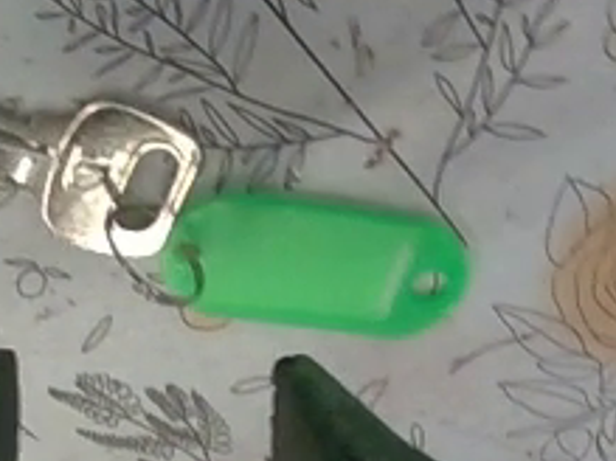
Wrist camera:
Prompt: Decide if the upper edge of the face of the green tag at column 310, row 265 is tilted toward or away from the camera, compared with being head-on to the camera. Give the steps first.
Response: Normal (right, down, forward): x=0.19, y=0.51, z=-0.84
Result: toward

